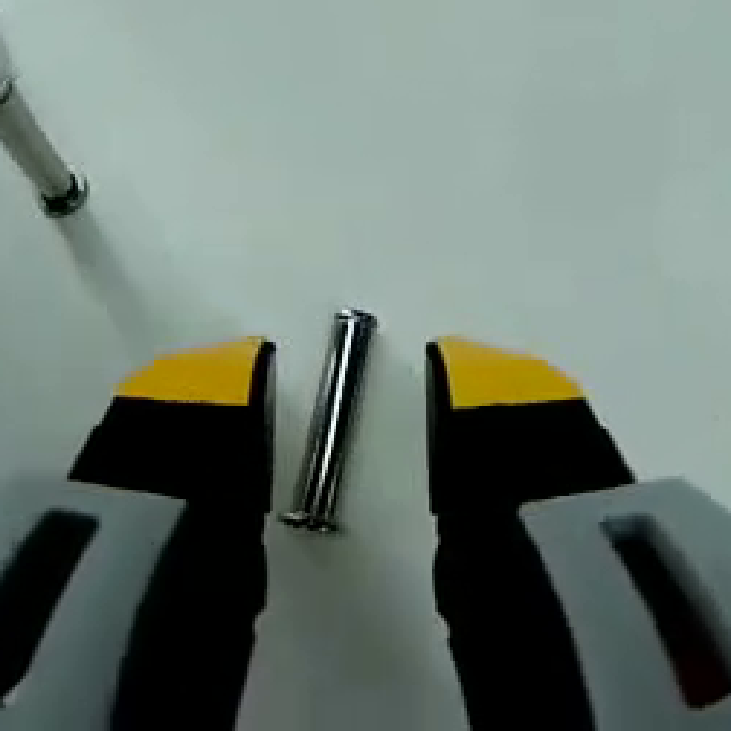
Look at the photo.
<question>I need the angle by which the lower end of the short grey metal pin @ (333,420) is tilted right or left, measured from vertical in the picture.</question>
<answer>12 degrees left.</answer>
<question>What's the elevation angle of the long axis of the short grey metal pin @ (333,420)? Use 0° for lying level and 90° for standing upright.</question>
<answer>1 degree.</answer>
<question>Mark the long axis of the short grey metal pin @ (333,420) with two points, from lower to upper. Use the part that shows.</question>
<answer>(309,529) and (356,309)</answer>
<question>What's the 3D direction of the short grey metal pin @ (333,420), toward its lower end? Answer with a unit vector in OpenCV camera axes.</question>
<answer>[-0.17, 0.97, -0.19]</answer>
